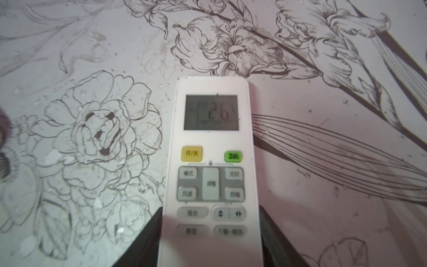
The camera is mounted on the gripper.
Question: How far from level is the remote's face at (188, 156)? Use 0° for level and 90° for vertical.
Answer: 3°

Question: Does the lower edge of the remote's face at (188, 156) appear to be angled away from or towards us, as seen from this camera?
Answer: towards

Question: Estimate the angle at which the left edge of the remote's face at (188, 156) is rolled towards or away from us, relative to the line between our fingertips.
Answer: away by 1°

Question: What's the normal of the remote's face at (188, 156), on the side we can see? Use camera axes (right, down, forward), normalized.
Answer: (0.01, -0.32, -0.95)

